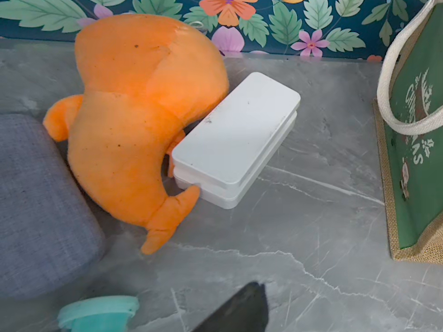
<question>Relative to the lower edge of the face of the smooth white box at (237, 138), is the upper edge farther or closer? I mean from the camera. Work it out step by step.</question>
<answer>Normal (right, down, forward): x=0.00, y=-0.47, z=-0.88
Result: farther</answer>
